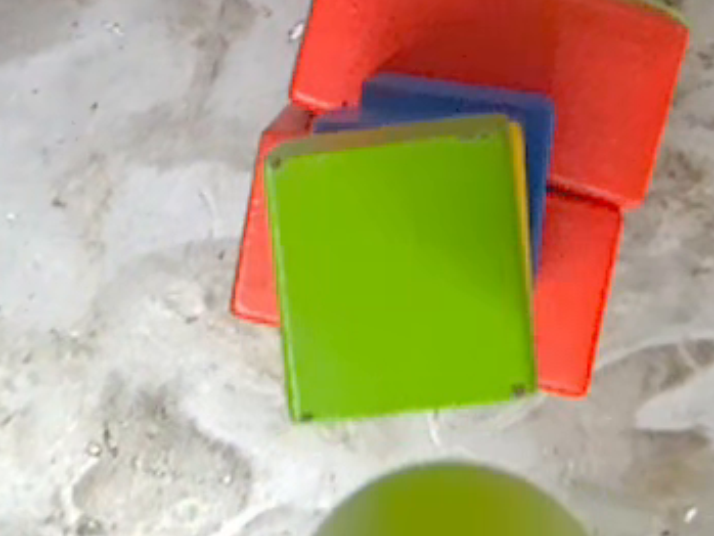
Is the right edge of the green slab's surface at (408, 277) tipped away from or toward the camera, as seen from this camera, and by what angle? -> 5 degrees toward the camera.
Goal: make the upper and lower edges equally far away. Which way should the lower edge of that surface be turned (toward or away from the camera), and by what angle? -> Turn it 16 degrees toward the camera.
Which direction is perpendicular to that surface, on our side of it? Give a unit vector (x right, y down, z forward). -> (-0.12, 0.27, -0.96)
